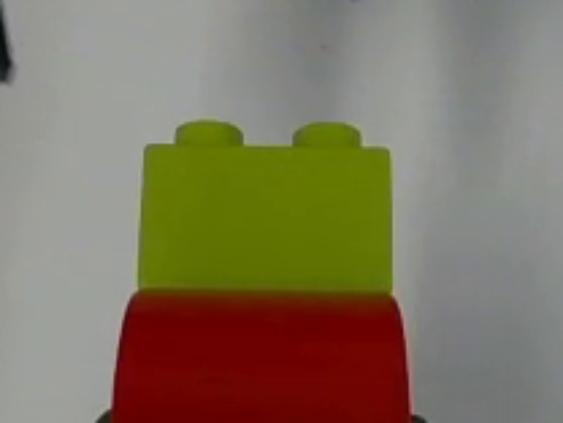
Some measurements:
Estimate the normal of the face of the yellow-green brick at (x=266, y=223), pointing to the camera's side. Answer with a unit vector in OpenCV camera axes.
(-0.01, -0.27, -0.96)
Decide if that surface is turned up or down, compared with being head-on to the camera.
up
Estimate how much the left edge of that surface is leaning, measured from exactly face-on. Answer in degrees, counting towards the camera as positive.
-1
